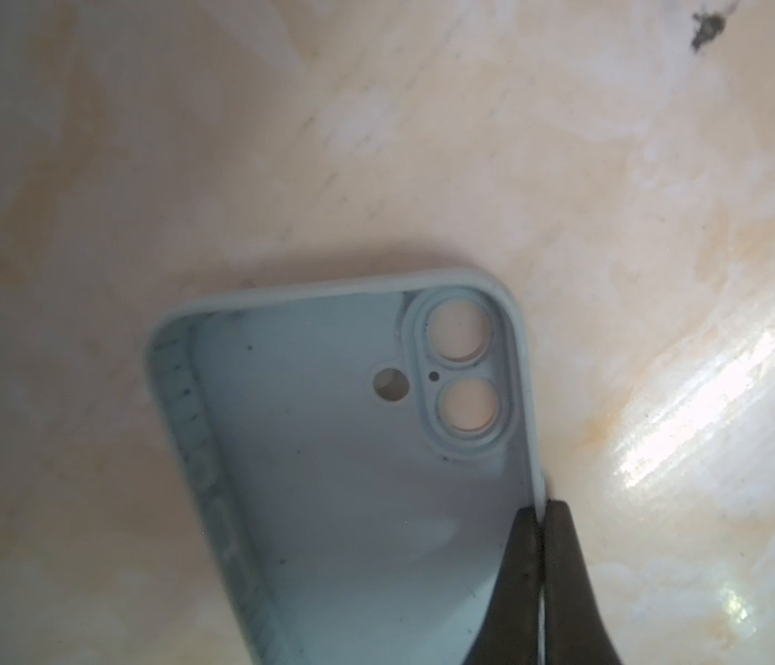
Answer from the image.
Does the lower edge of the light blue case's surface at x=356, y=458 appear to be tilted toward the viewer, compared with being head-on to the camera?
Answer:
nope
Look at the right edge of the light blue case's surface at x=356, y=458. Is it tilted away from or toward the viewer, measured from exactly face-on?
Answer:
toward the viewer
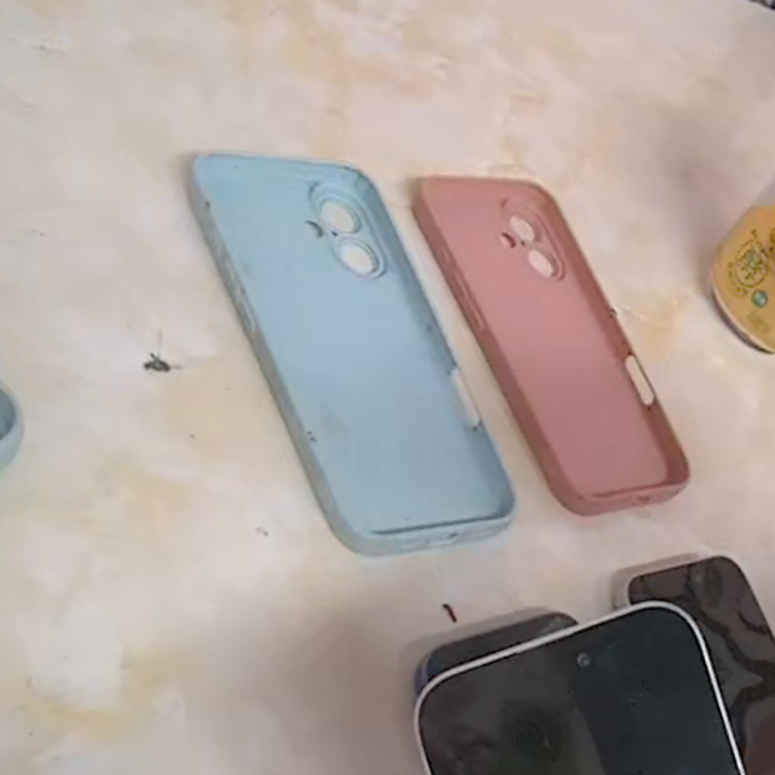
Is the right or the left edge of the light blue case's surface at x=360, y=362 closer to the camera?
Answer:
the left edge
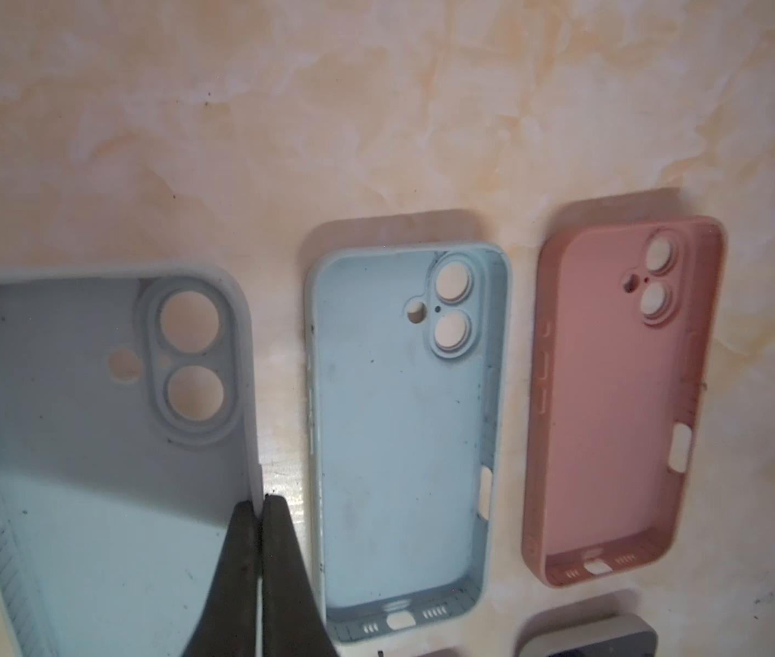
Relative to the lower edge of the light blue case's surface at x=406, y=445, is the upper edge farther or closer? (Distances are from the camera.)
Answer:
closer
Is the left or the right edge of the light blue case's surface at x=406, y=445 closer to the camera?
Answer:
the left edge
